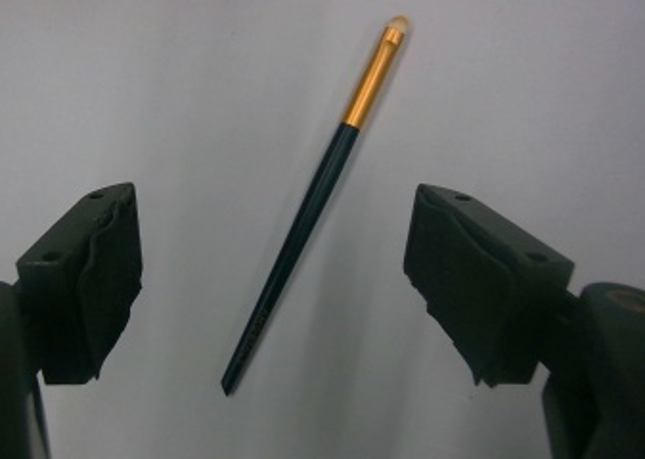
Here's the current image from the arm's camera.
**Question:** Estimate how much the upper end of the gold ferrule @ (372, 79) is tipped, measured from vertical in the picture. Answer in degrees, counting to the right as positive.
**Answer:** 26

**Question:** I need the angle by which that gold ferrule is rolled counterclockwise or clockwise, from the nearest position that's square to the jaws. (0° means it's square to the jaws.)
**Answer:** CW by 25 degrees

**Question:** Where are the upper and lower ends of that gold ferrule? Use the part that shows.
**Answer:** (396, 29) and (350, 125)

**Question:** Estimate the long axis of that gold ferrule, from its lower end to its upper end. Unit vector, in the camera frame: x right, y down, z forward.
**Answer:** (0.43, -0.90, -0.03)

